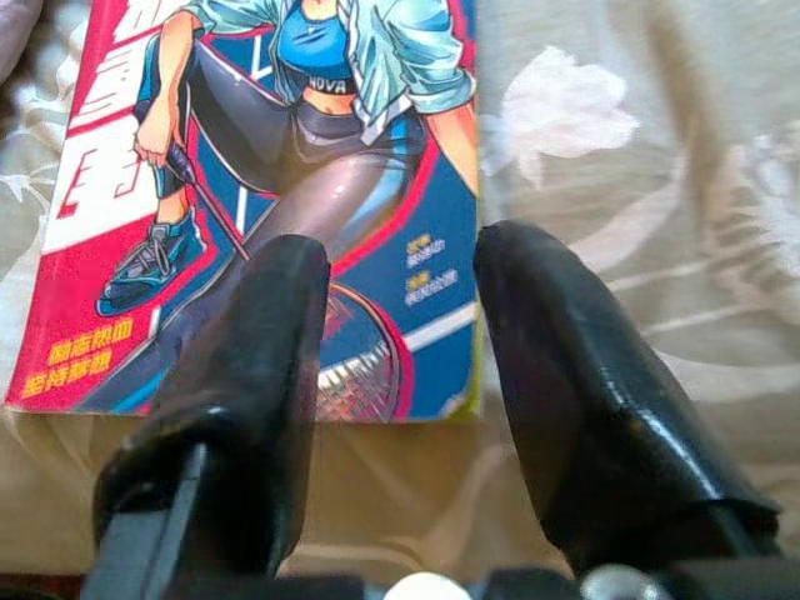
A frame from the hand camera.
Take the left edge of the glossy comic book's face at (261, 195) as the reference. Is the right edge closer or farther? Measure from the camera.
closer
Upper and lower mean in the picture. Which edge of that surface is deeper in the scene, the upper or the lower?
upper
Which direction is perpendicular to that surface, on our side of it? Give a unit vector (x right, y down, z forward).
[-0.20, -0.24, -0.95]
